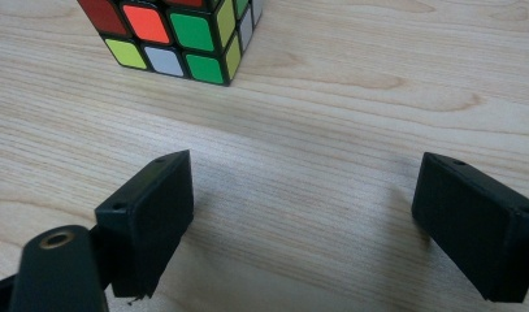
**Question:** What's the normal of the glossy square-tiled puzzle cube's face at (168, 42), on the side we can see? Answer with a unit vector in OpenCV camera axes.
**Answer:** [-0.26, 0.86, -0.45]

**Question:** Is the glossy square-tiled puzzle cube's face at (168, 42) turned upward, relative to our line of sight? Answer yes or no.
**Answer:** No.

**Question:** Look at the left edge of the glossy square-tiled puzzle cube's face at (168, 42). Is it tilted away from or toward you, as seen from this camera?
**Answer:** Away.

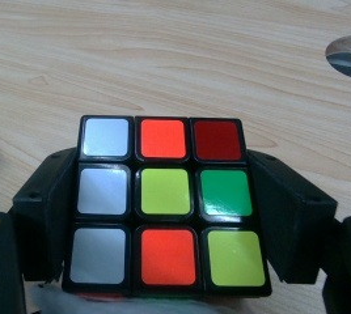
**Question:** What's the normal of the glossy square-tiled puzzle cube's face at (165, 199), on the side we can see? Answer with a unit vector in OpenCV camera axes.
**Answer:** [0.13, -0.45, -0.88]

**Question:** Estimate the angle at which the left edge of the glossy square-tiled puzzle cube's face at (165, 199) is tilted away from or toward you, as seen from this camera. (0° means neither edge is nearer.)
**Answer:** 6° toward.

